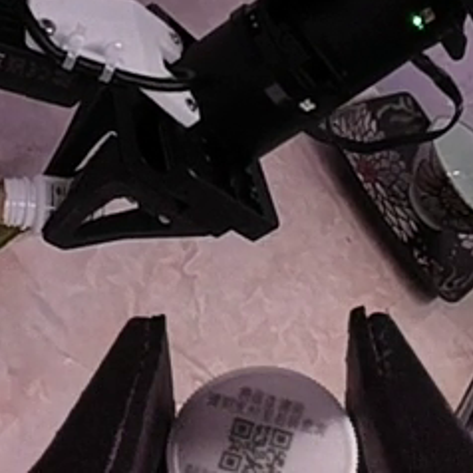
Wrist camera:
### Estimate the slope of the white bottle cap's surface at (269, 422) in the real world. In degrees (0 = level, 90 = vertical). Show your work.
Normal (right, down, forward): (0.00, -0.40, -0.92)
Up: (0.60, -0.47, -0.64)
Result: 39 degrees

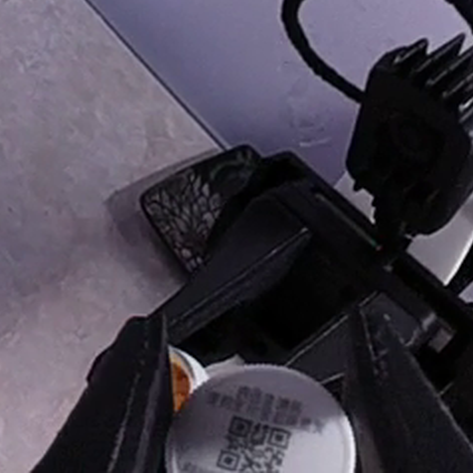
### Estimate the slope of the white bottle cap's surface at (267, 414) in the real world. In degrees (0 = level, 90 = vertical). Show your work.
Normal (right, down, forward): (0.01, -0.49, -0.87)
Up: (0.60, -0.55, -0.59)
Result: 38 degrees

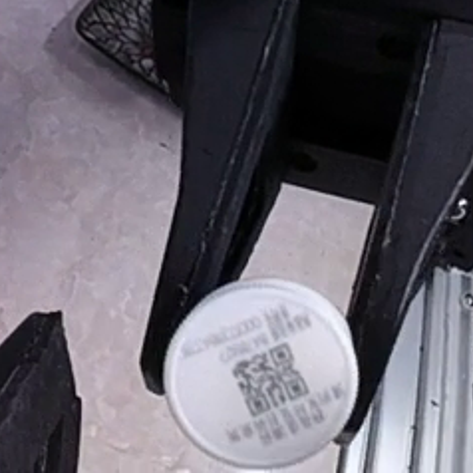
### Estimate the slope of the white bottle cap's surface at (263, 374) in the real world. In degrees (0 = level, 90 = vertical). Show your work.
Normal (right, down, forward): (-0.01, -0.12, -0.99)
Up: (0.34, -0.50, -0.80)
Result: 32 degrees

